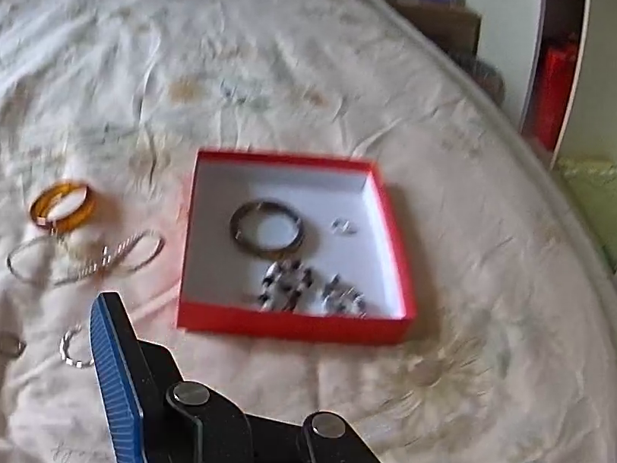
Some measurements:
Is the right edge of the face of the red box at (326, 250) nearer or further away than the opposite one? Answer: further away
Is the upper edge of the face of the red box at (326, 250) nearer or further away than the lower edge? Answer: further away
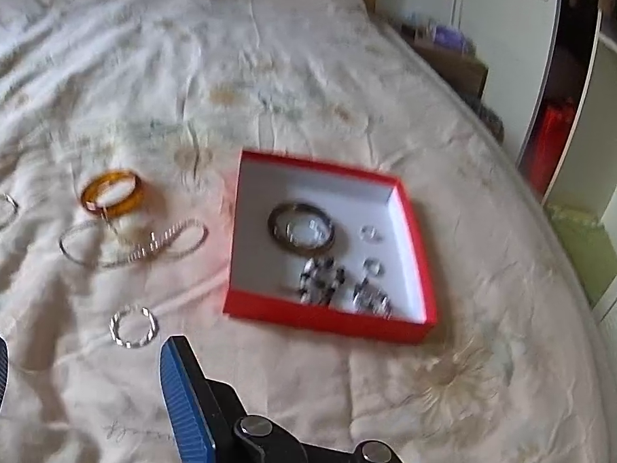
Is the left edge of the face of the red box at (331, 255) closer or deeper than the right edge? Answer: closer
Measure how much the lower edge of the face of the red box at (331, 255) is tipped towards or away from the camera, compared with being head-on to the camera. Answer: towards by 44°
